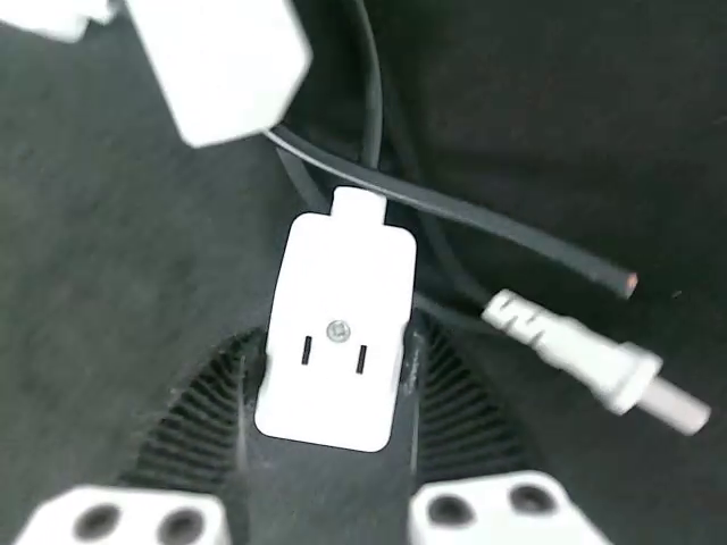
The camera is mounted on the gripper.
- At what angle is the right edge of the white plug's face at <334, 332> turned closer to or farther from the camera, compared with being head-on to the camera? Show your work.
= Normal (right, down, forward): [-0.01, 0.07, -1.00]
Result: 4° closer
